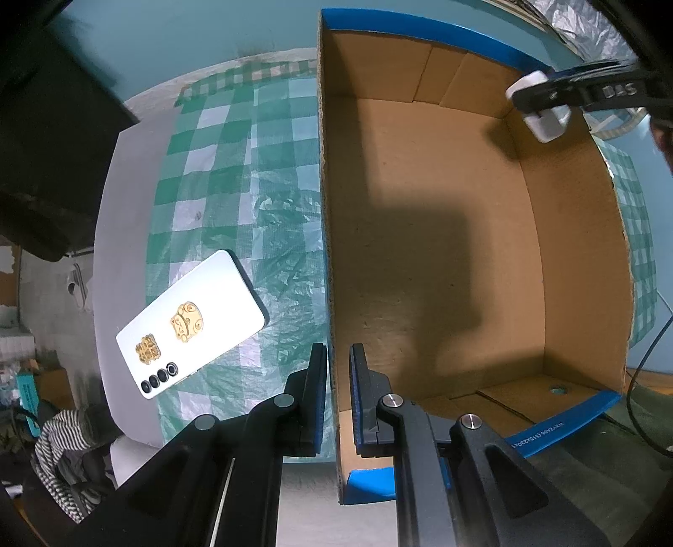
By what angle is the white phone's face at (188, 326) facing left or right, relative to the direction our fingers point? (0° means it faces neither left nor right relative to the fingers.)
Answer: right by 1 degree
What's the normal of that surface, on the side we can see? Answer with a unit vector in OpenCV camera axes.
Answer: [0.04, -0.13, -0.99]
